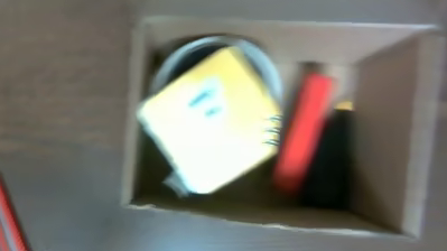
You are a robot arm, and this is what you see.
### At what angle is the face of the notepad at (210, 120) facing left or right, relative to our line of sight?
right by 5 degrees

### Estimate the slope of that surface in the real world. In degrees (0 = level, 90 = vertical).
3 degrees

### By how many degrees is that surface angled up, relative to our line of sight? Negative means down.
6

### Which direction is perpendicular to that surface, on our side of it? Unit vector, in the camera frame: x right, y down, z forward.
[0.12, -0.10, -0.99]

